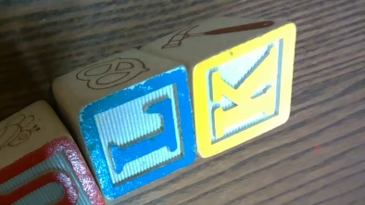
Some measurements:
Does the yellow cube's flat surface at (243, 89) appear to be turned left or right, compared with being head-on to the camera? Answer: right
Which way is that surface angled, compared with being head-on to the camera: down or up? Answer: down
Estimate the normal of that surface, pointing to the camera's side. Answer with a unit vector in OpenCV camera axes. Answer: (0.55, 0.27, -0.79)
